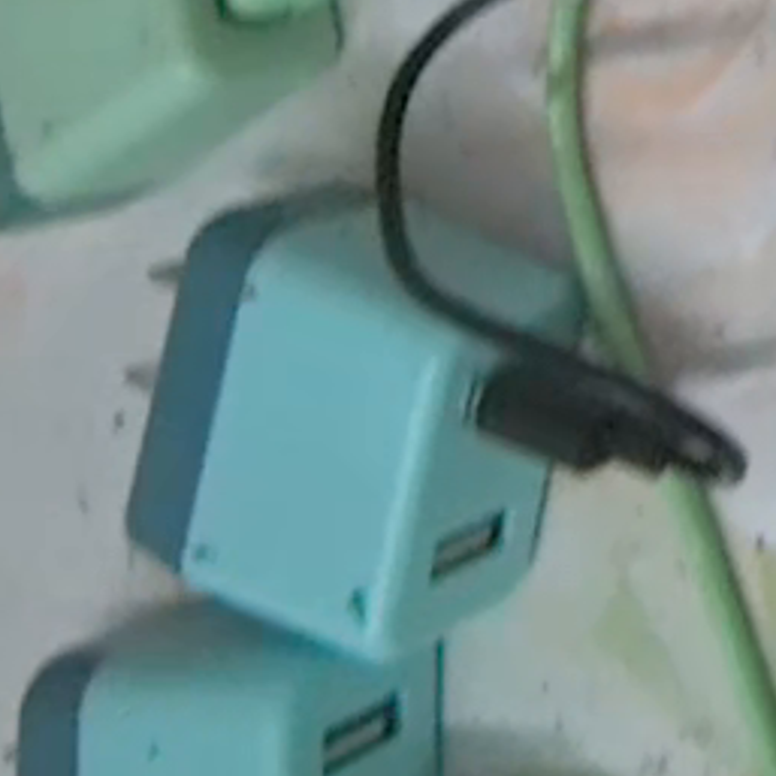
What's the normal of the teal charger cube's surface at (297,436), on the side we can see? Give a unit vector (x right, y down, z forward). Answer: [-0.69, 0.20, -0.70]
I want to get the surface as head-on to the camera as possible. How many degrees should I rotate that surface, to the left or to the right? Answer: Turn it right by 46°
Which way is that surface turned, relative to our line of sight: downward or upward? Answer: Down
